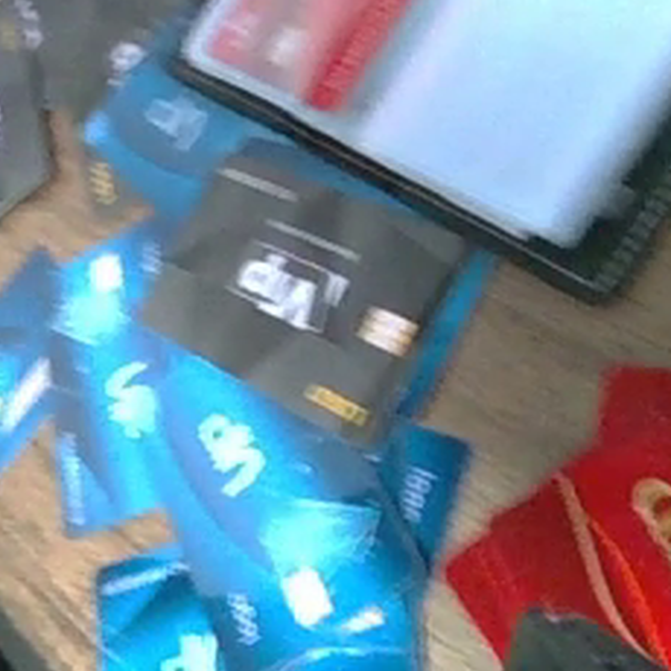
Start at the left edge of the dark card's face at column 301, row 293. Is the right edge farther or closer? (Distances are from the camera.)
closer
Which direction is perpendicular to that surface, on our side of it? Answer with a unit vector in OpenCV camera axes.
(-0.50, -0.30, -0.81)
